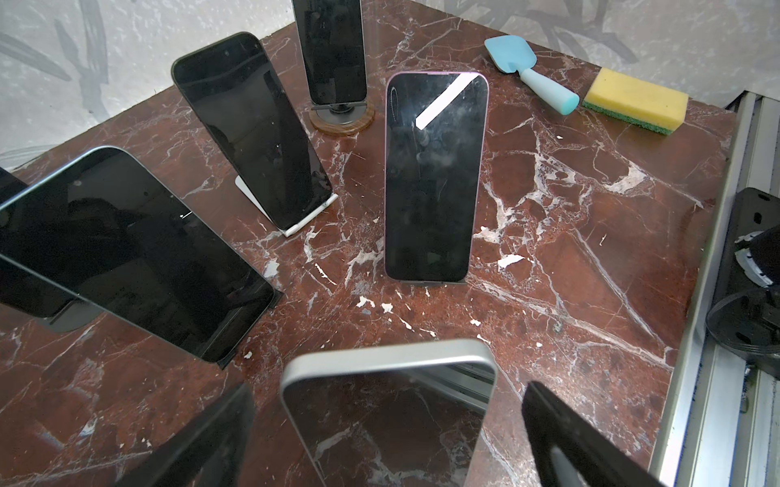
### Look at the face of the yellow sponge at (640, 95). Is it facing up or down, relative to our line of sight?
up

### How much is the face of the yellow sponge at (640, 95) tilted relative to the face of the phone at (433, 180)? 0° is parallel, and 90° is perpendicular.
48°

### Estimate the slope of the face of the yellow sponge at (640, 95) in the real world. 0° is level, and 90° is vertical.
2°

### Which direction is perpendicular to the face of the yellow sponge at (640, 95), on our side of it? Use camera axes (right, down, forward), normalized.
[-0.04, -0.50, -0.87]

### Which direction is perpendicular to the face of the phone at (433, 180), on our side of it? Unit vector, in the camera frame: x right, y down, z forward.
[-0.04, 0.32, -0.95]

